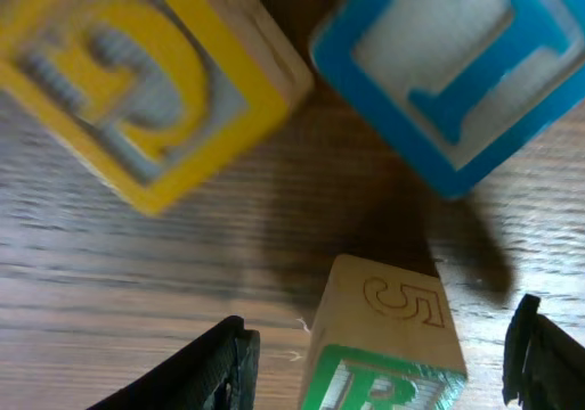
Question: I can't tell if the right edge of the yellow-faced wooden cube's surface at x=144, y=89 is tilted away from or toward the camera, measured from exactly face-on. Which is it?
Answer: toward

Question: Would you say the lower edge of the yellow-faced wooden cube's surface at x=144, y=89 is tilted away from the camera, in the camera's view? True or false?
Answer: true

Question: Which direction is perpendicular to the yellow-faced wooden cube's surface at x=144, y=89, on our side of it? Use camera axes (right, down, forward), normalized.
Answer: x=-0.19, y=0.44, z=-0.88

